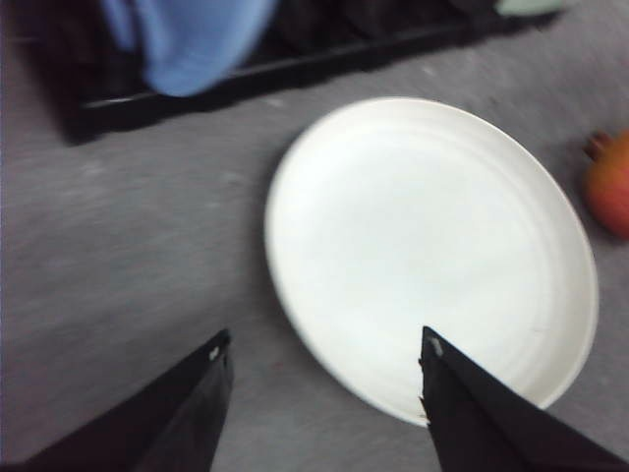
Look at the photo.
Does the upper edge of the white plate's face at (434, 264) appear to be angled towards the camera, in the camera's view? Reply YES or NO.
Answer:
NO
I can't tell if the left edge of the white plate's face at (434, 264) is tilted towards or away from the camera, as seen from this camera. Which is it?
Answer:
Towards
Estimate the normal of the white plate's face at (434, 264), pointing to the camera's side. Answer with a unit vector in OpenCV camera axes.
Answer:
[0.21, -0.38, -0.90]
